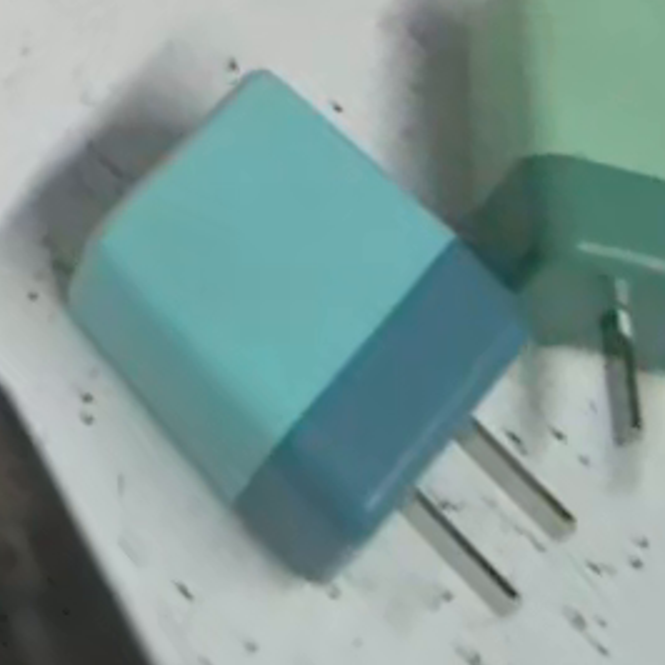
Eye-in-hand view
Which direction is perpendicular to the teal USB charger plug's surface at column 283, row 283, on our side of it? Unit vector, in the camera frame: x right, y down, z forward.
[0.26, -0.38, -0.89]
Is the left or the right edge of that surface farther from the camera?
right
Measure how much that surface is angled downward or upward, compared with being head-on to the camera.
24 deg up
